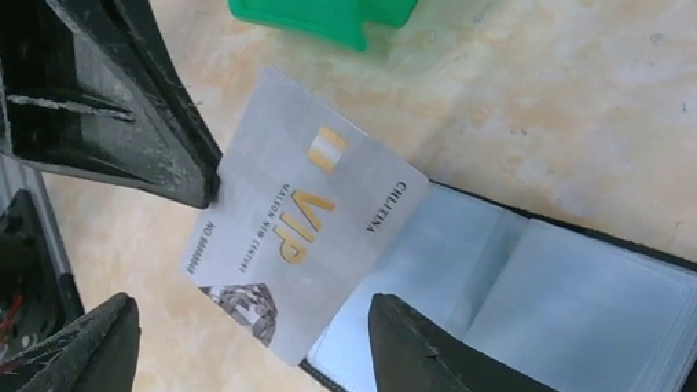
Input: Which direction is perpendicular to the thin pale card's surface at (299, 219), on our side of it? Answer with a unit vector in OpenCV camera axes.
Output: x=-0.48, y=0.30, z=-0.82
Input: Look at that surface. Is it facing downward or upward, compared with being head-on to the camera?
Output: Down.
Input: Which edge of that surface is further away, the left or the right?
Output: The left edge.
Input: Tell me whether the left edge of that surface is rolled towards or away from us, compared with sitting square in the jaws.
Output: Away.
